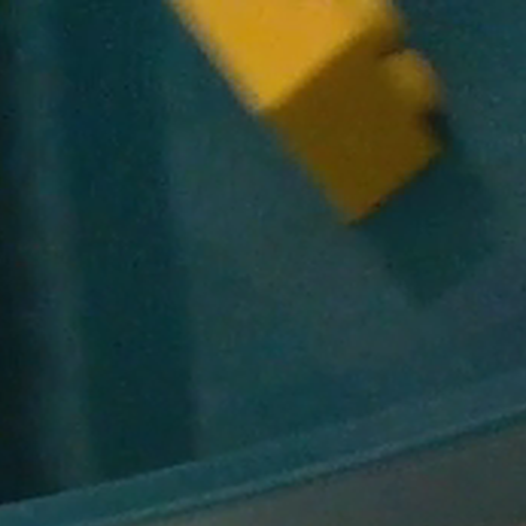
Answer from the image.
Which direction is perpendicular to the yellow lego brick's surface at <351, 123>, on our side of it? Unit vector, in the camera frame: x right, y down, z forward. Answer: [0.37, 0.69, -0.62]
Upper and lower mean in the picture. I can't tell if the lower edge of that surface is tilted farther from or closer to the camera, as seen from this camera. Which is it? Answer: Farther.
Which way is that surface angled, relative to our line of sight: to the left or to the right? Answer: Right.
